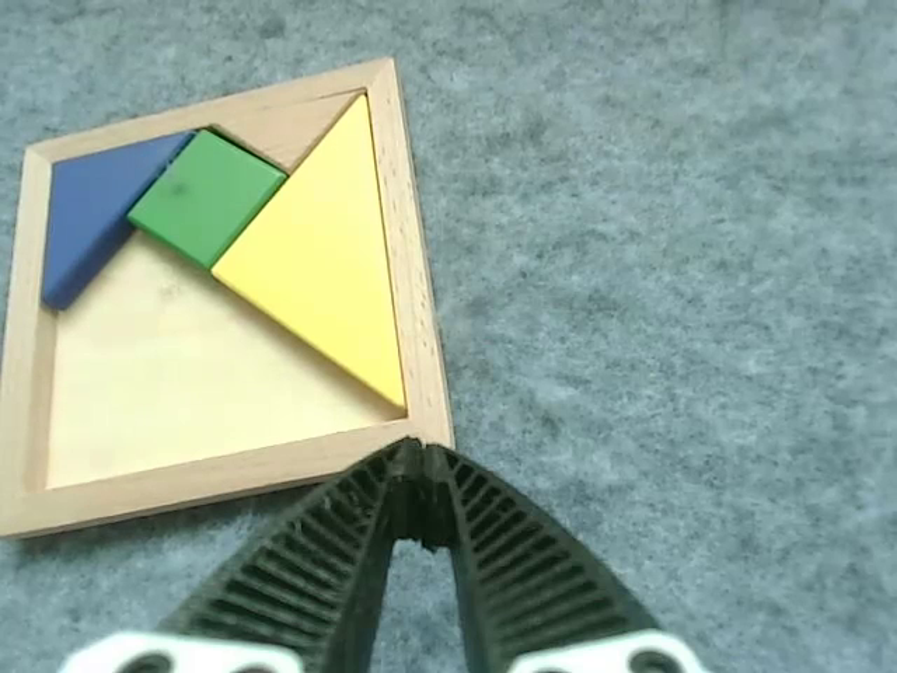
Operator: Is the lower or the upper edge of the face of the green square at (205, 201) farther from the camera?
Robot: the upper edge
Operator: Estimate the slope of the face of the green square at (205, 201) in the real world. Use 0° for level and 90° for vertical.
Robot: 1°
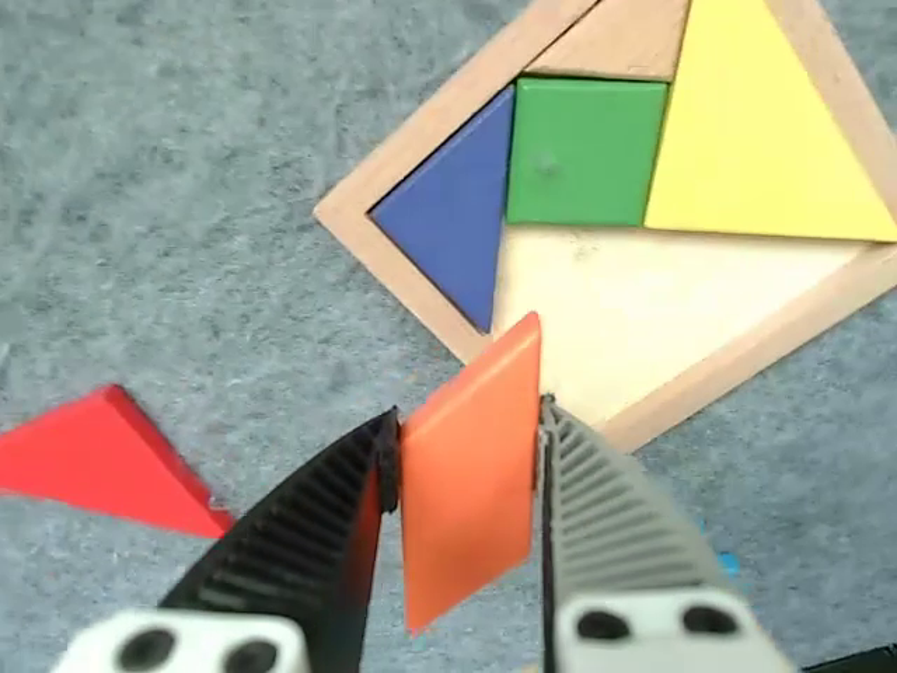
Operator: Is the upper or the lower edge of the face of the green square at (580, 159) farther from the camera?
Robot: the lower edge
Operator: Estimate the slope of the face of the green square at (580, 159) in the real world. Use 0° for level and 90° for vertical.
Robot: 1°
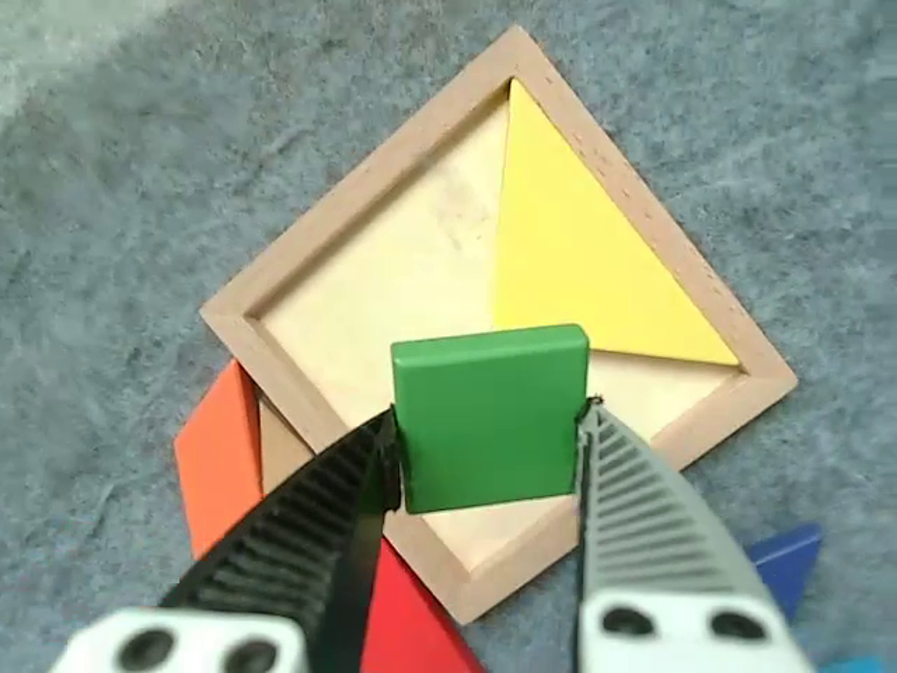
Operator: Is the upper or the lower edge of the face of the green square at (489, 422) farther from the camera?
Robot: the lower edge
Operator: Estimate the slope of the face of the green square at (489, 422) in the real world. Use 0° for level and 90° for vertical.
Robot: 20°
